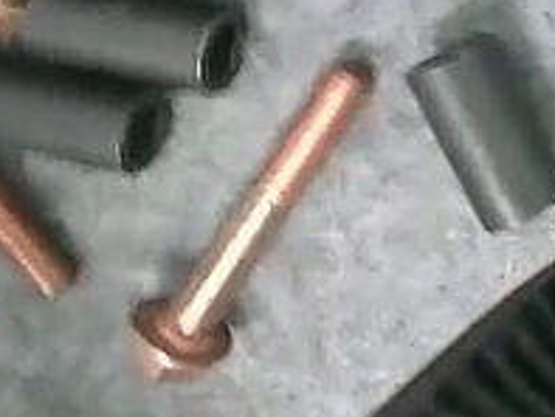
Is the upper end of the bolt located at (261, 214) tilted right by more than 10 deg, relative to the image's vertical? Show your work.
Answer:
Ends: upper (359, 61); lower (155, 379)
Result: yes
